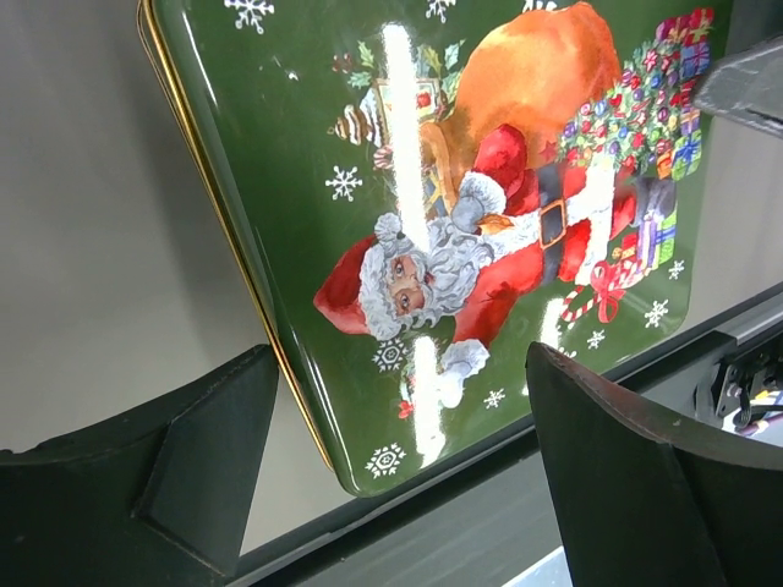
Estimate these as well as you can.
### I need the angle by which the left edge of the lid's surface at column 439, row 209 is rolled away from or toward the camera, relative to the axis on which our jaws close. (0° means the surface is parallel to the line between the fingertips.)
26 degrees toward the camera

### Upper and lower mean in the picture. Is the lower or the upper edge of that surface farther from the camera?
the lower edge

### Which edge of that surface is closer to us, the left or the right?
the left edge

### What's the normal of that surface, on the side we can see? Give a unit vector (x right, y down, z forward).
(0.41, 0.36, -0.83)

